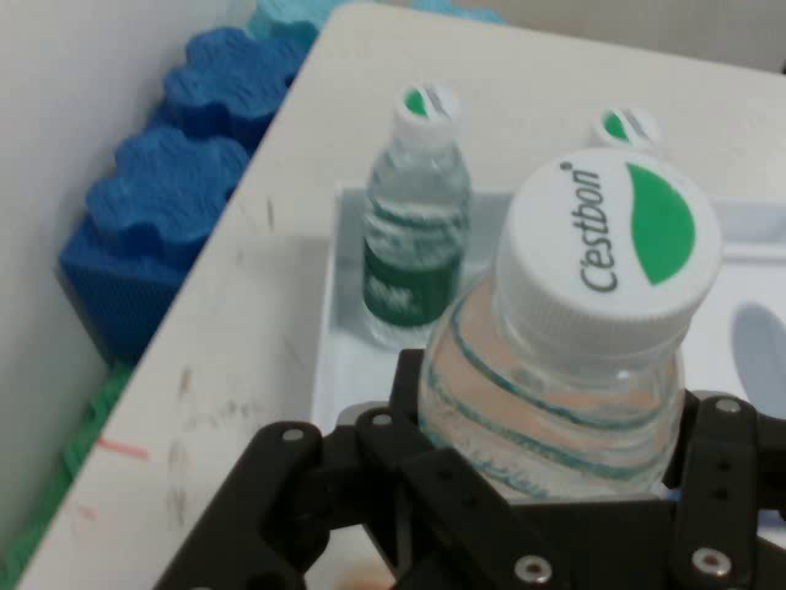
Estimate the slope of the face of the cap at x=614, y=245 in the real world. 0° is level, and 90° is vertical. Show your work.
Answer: Normal (right, down, forward): [-0.02, -0.57, -0.82]
Up: [0.02, -0.61, -0.80]
Result: 3 deg.
